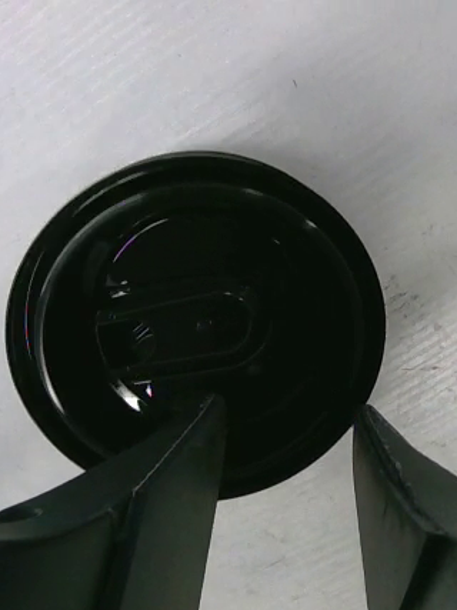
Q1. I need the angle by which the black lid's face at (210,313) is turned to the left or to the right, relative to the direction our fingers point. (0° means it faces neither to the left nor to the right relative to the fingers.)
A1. Right by 1°.

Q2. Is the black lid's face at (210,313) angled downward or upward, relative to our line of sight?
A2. Down.

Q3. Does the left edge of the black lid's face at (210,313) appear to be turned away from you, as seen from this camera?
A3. Yes.

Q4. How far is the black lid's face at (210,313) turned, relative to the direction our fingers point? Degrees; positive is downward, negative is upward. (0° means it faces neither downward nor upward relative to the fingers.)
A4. -38

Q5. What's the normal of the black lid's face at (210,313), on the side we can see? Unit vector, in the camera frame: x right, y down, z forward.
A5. (-0.13, 0.15, -0.98)

